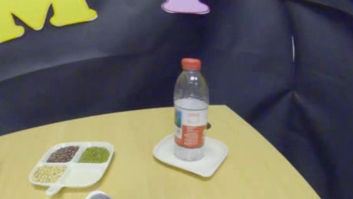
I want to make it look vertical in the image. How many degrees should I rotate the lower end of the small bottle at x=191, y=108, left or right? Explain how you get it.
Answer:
Ends: lower x=188, y=160; upper x=189, y=58
Result: 0 degrees
